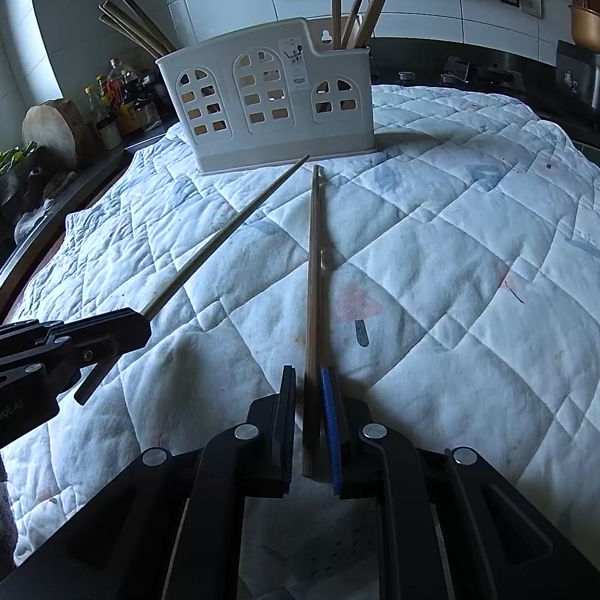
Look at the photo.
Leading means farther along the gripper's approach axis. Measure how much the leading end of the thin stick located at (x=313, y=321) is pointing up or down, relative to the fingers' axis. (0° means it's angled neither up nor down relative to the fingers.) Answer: Up by 37 degrees
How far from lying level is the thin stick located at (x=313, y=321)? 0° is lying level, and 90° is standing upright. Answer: 1 degree
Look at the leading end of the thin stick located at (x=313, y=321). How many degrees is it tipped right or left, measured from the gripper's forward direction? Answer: Right by 3 degrees
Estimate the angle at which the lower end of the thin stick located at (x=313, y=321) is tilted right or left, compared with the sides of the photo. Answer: Left by 1 degree
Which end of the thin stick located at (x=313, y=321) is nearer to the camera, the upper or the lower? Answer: Lower
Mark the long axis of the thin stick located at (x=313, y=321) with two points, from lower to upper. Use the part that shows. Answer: (x=308, y=477) and (x=316, y=165)
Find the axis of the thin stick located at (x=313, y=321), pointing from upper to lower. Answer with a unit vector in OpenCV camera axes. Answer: [-0.05, 0.78, -0.63]
